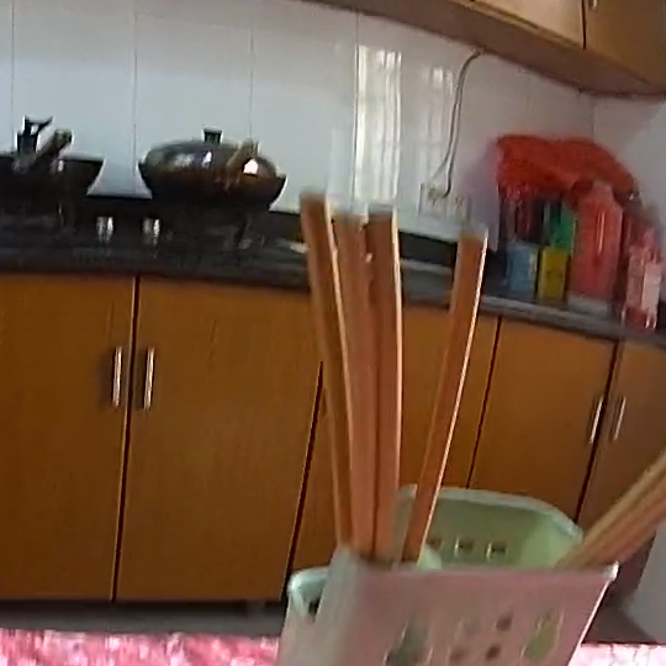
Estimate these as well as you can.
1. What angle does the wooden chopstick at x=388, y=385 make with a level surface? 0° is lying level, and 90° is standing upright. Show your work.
Ends: upper x=381, y=210; lower x=381, y=562
Axis, lower to upper (right, down, forward): [-0.04, -0.83, -0.55]
Up: [0.17, -0.98, -0.15]
Result: 62°
